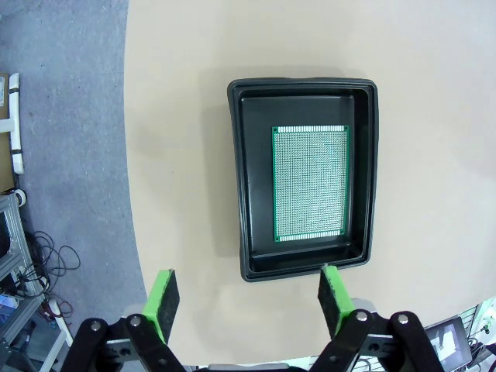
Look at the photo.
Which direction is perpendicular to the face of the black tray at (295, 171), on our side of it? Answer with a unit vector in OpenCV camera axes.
x=0.10, y=0.26, z=-0.96
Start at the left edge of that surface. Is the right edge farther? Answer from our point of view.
yes
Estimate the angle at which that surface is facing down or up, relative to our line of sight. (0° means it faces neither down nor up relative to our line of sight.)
down by 13°
